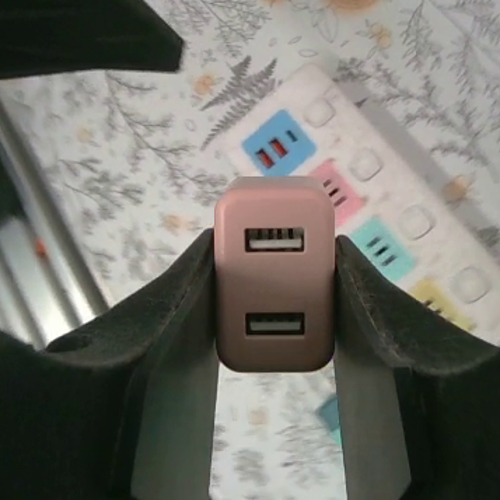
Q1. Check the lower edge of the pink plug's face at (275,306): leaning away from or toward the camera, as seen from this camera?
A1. away

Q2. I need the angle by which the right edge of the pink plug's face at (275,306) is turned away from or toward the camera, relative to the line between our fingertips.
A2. 0 deg

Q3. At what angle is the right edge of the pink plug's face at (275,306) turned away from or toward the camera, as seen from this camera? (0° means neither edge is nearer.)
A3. 1 deg toward

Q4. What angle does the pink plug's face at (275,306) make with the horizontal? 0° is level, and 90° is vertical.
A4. 22 deg

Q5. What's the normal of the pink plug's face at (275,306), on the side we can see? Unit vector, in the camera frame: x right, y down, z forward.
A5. (-0.06, 0.20, -0.98)

